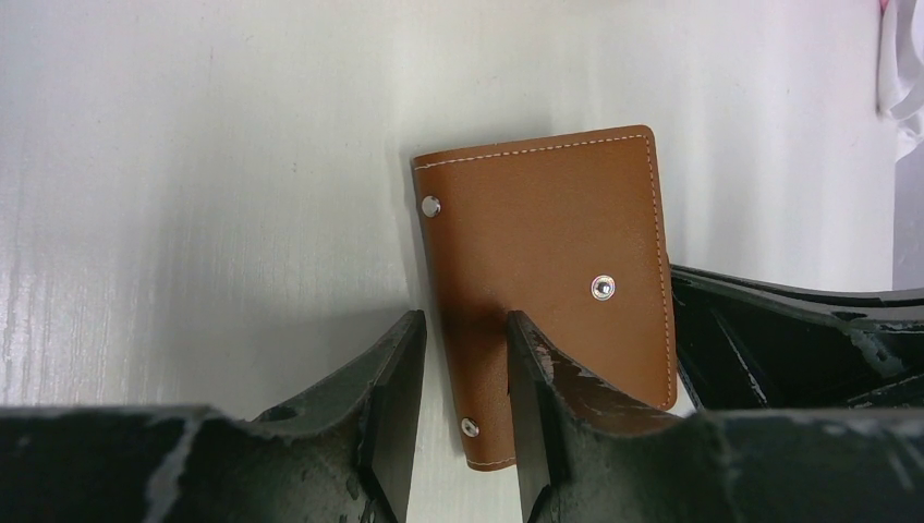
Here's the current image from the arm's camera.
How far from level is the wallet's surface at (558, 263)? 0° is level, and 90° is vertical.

22 deg

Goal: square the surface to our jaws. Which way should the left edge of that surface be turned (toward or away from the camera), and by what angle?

Turn it away from the camera by 15 deg

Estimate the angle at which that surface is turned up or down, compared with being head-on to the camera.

Down by 6 deg

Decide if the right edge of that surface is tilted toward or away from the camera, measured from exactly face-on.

Away from the camera

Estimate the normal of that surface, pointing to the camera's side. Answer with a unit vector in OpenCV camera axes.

[0.24, 0.09, -0.97]

